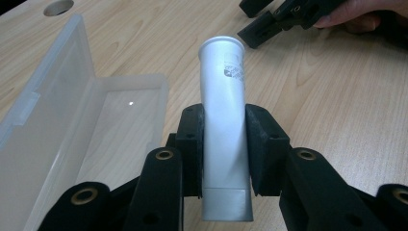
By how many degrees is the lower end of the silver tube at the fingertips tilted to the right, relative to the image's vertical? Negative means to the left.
2
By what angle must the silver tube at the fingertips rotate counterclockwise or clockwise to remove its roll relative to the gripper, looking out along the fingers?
0°.
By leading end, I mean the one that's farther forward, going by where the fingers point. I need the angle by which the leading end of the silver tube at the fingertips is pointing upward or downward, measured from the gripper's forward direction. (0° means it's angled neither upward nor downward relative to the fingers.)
52° upward.
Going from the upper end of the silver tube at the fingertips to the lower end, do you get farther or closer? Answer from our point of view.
Closer.
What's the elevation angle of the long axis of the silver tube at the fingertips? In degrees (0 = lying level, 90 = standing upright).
12°.
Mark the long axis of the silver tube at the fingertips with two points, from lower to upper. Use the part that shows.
x=226, y=220 and x=221, y=36
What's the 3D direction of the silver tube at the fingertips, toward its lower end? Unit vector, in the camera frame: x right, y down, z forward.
[0.00, 0.94, -0.35]
